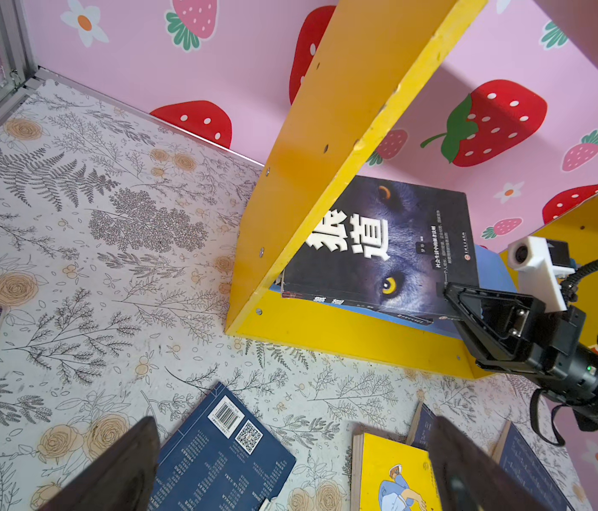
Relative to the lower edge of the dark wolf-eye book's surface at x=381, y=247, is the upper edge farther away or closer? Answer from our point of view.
farther away
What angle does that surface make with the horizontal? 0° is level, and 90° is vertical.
23°
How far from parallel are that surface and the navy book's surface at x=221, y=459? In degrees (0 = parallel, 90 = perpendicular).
23°
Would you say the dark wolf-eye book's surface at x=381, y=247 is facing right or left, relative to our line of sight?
right
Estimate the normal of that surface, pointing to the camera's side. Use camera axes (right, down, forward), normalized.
x=0.13, y=-0.39, z=-0.91
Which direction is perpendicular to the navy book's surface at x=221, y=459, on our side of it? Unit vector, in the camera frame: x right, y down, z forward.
x=0.43, y=-0.56, z=-0.71
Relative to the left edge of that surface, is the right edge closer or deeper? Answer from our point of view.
deeper
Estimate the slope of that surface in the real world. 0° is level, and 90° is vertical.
2°
